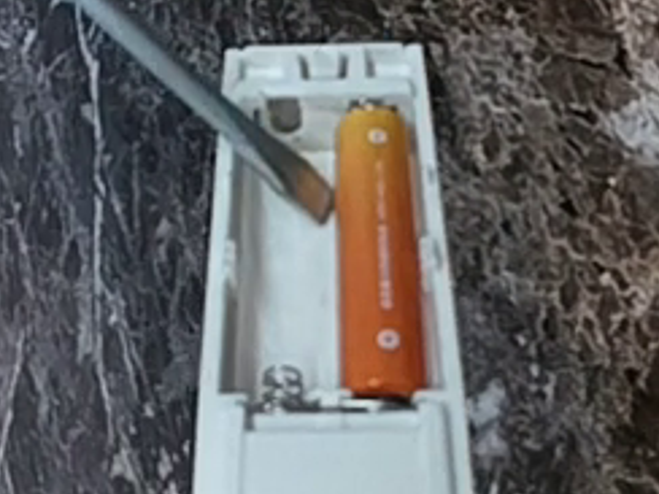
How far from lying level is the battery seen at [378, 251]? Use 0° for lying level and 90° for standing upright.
21 deg

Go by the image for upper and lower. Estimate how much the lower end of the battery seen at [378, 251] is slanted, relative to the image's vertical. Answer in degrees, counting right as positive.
4

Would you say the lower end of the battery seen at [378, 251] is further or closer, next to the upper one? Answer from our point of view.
Closer

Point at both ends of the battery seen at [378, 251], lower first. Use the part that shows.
[388, 399] and [368, 104]

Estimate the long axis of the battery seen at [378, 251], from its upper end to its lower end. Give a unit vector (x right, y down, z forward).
x=0.02, y=0.82, z=-0.58

